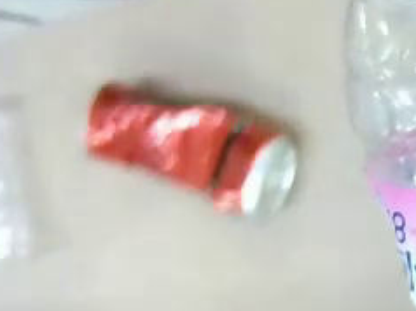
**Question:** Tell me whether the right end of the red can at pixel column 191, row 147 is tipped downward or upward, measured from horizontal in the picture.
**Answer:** down

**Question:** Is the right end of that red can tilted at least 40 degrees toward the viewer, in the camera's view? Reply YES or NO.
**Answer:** NO

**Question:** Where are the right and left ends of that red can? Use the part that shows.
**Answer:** column 293, row 181 and column 89, row 111

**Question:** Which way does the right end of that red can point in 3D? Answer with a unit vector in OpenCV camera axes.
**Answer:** [0.87, 0.29, -0.39]

